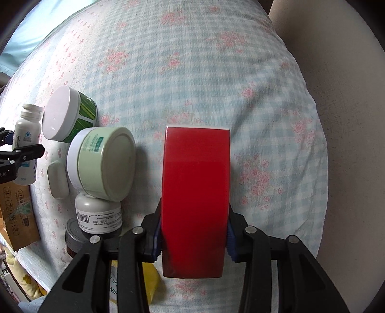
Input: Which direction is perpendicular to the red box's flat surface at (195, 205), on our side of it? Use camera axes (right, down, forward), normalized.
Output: x=0.01, y=-0.15, z=-0.99
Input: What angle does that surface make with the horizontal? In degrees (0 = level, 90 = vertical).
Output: 6°
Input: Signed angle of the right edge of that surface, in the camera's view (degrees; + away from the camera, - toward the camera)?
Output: 2
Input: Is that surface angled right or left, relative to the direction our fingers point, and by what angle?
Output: 0°
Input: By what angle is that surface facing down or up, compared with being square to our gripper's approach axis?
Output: 20° up
